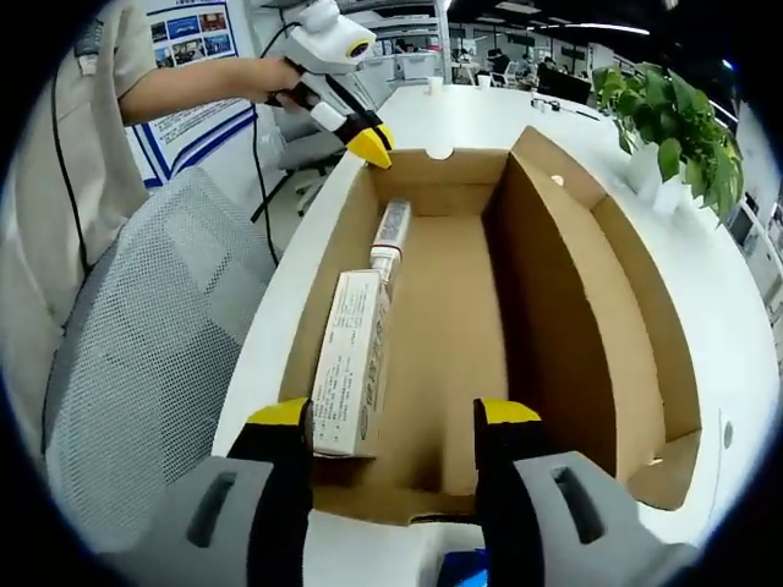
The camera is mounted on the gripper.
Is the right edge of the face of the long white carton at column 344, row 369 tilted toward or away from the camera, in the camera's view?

Toward.

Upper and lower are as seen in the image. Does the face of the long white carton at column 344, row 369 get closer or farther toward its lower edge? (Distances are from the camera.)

Closer.

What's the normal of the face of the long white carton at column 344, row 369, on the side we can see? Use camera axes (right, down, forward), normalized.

[-0.09, -0.59, -0.80]

